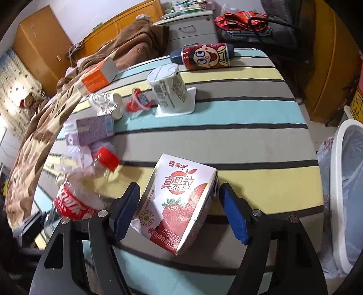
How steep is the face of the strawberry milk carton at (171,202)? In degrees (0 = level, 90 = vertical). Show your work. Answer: Normal (right, down, forward): x=-0.27, y=-0.49, z=-0.83
Up: x=-0.26, y=-0.51, z=-0.82
Result: 1°
